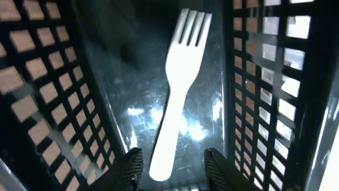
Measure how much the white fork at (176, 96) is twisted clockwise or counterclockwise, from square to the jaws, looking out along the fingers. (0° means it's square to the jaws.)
Clockwise by 9°
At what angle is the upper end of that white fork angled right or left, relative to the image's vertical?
Right by 11°
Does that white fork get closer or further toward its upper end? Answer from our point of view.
Closer
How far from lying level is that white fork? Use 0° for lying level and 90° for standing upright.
1°
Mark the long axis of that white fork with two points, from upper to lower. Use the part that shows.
(193, 10) and (160, 181)
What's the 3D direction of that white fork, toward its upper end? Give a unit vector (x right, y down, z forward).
[0.16, -0.90, -0.42]
